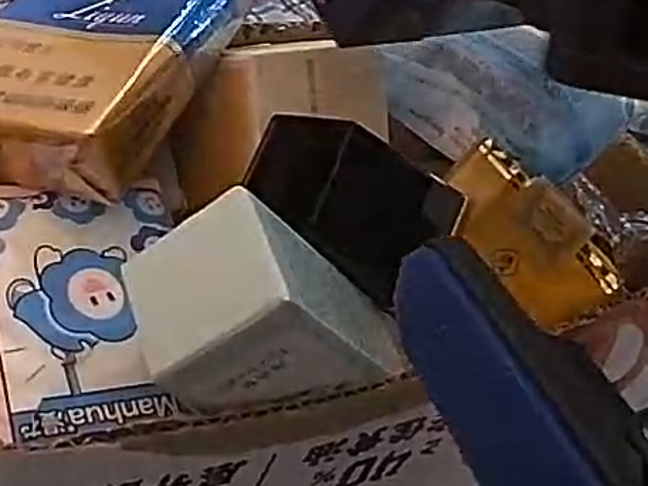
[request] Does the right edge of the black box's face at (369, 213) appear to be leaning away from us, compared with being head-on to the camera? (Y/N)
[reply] Y
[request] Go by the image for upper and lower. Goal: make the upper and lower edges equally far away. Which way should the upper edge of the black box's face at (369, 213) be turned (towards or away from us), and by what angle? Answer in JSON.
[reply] {"turn": "away", "degrees": 9}
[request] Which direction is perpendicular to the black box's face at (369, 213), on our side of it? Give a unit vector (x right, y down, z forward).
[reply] x=0.42, y=0.17, z=-0.89
